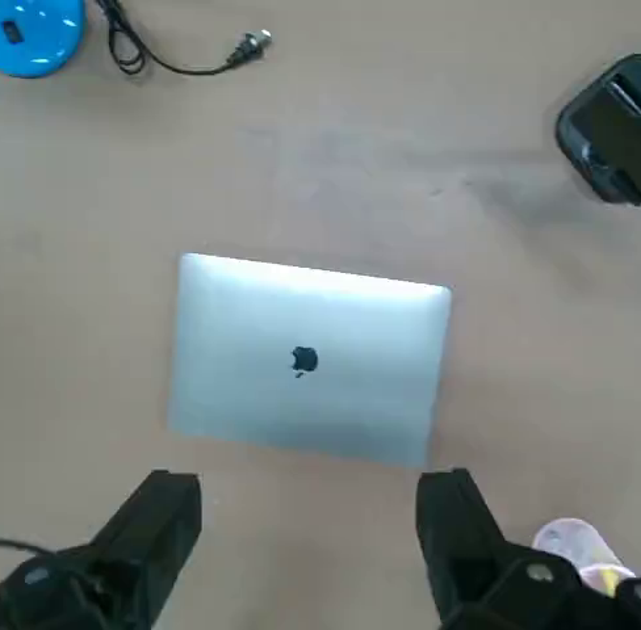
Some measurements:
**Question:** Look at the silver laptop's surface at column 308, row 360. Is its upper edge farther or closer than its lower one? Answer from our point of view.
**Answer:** closer

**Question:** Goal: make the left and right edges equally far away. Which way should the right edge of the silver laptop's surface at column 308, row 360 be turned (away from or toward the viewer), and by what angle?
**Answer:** turn it away from the viewer by 8 deg

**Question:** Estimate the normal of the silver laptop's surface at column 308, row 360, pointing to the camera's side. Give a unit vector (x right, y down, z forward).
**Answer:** (-0.11, 0.13, -0.99)

